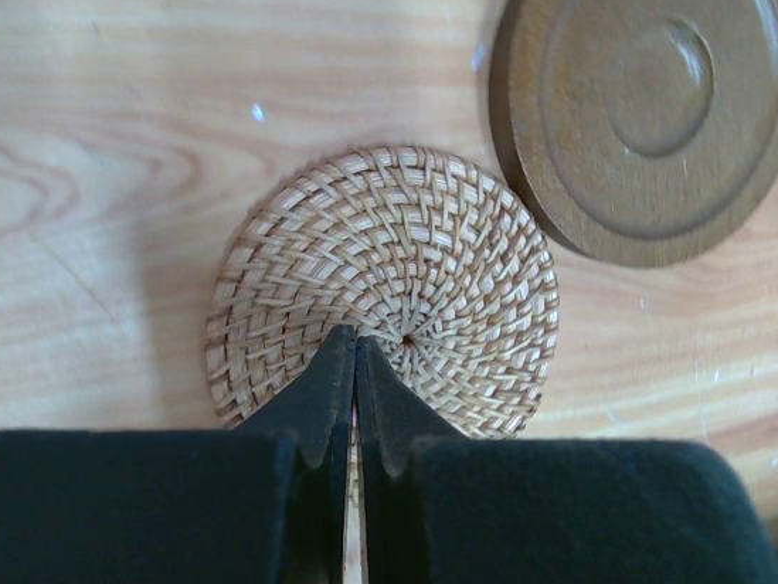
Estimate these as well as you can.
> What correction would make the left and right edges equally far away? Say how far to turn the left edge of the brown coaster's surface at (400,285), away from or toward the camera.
turn it away from the camera by 20 degrees
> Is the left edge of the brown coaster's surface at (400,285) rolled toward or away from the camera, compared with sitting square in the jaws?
toward the camera
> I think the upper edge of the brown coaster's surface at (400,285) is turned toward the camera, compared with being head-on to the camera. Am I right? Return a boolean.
true
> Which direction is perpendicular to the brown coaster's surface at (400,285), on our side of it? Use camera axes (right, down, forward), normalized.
[0.32, 0.20, -0.93]
